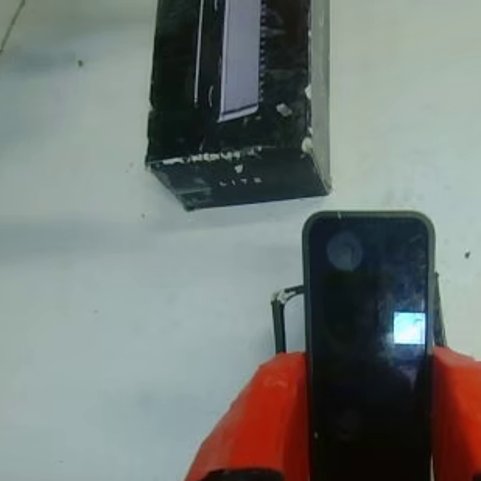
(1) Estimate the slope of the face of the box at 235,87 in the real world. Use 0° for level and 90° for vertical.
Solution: 2°
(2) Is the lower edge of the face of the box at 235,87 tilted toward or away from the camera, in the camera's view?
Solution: toward the camera
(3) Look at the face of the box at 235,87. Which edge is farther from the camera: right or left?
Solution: the left edge
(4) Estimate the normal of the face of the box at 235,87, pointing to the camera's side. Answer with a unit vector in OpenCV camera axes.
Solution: x=-0.39, y=-0.40, z=-0.83
